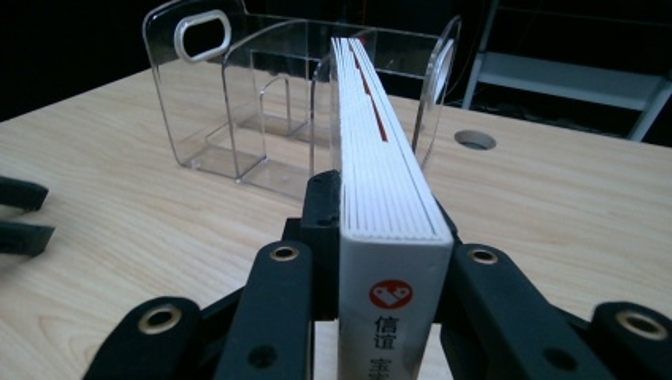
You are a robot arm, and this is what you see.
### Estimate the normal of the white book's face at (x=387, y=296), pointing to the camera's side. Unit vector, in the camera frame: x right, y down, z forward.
[0.00, 0.49, -0.87]

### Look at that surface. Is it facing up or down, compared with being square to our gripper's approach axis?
Down.

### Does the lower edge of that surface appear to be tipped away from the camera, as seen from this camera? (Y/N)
Y

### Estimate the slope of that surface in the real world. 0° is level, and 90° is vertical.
82°.

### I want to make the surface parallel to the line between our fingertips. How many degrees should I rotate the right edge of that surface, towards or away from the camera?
0°.

